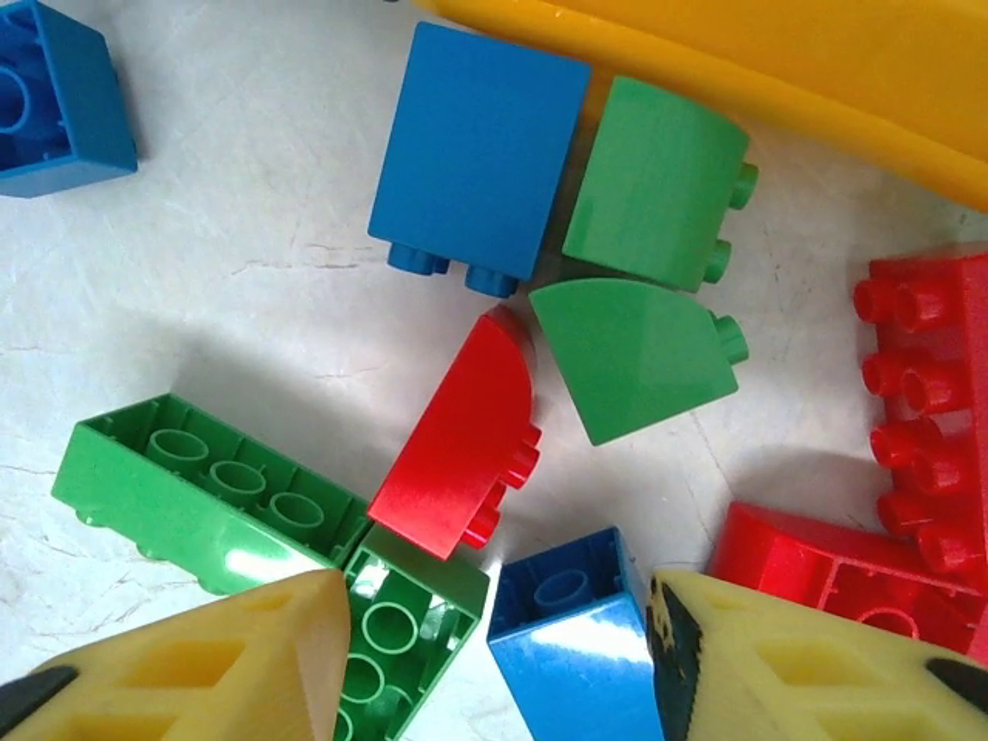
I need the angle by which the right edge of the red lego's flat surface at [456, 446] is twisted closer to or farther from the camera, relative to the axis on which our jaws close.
6° closer
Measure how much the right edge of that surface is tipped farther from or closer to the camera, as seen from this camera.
10° closer
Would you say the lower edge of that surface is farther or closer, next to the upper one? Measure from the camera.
farther
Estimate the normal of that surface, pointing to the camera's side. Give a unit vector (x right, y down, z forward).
[-0.11, 0.17, -0.98]
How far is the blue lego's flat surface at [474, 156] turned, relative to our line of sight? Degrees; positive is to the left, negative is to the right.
9
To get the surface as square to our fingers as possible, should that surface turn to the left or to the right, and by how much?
turn it 7° right
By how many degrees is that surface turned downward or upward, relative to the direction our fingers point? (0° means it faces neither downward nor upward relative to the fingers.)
16° up
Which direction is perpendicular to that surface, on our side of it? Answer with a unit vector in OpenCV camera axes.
[-0.12, 0.18, -0.98]
